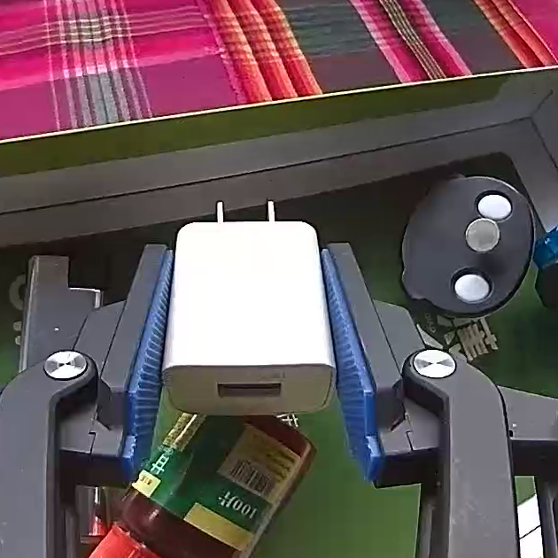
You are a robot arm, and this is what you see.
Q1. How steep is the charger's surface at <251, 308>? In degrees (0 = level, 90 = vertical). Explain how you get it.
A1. Normal (right, down, forward): x=0.02, y=-0.59, z=-0.81
Up: x=0.22, y=-0.36, z=-0.91
Result: 19 deg

